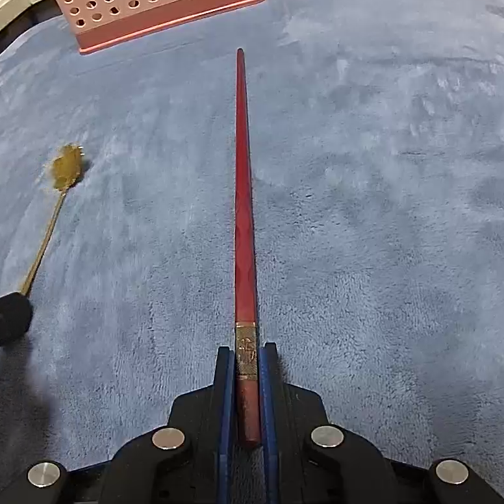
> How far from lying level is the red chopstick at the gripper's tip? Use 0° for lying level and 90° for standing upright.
1 degree
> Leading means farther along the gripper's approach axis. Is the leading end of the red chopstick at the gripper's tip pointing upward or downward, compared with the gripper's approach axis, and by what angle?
40 degrees upward
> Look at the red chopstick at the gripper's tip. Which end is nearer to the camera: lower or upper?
the lower end
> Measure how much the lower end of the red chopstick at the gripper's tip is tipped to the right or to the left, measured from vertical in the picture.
1 degree to the right
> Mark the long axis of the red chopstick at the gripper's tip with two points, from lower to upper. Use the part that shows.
(249, 448) and (240, 49)
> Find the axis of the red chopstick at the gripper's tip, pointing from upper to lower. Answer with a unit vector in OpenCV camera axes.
(0.03, 0.80, -0.60)
